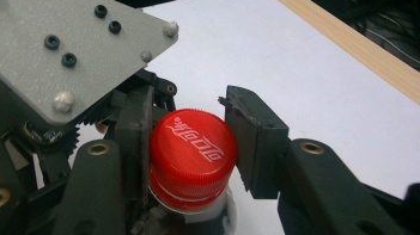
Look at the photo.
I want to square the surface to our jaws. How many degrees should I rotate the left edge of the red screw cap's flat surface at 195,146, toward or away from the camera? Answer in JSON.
{"turn": "away", "degrees": 7}
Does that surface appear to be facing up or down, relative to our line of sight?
Up.
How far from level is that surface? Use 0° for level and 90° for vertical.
9 degrees.
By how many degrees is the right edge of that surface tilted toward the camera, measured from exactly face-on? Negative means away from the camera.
-15
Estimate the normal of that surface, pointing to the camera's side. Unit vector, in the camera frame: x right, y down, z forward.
(0.25, -0.64, -0.73)
